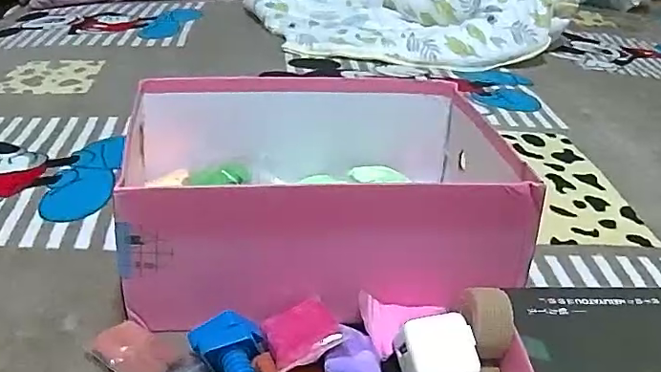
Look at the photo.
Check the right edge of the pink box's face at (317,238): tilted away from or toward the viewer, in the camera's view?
away from the viewer
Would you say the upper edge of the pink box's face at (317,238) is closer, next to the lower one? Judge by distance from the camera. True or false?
true
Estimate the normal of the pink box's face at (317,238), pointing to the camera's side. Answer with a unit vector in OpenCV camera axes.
x=0.16, y=0.44, z=-0.88
